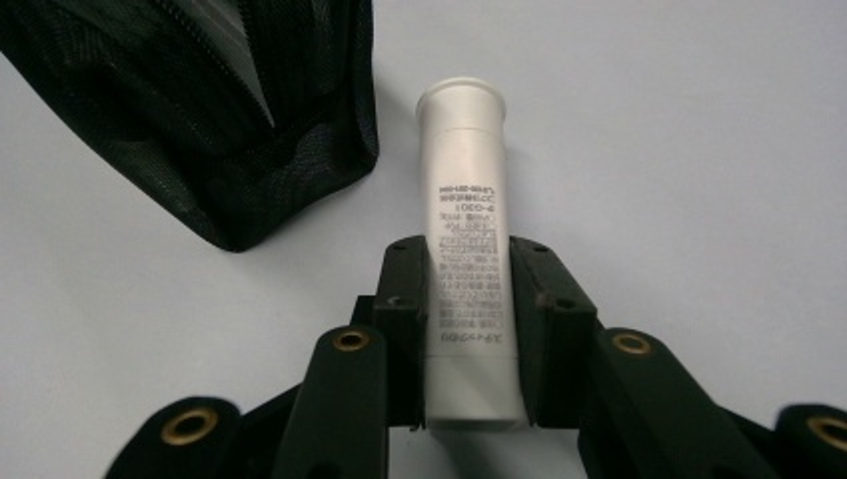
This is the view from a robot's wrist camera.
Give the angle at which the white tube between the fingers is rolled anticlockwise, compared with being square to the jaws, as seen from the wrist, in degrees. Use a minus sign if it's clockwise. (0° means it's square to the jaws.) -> 0
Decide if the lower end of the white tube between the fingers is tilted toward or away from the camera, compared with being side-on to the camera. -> toward
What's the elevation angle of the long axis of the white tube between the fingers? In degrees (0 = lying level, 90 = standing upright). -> 8 deg
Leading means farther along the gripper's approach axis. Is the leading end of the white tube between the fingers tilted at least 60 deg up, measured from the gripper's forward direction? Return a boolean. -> false
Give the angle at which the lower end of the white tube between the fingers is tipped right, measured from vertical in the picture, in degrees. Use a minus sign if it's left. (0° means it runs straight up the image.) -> 3
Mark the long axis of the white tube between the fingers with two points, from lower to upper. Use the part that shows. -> (475, 422) and (459, 79)
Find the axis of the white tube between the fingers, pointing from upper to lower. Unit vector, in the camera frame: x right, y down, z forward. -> [0.00, 0.92, -0.40]
